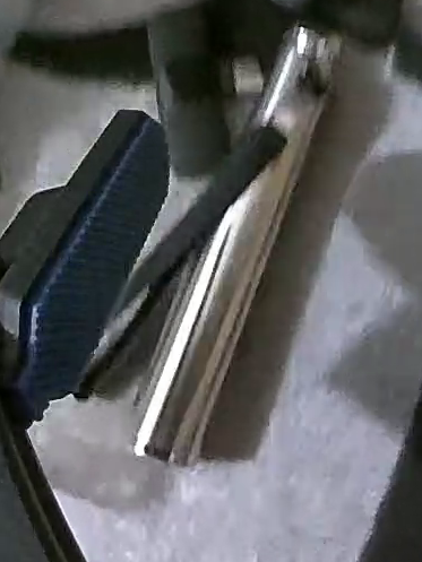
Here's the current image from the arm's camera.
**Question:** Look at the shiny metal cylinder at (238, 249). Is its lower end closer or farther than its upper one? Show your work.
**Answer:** Ends: lower (152, 460); upper (328, 35)
Axis, upper to lower (right, down, forward): [-0.39, 0.91, -0.11]
Result: closer

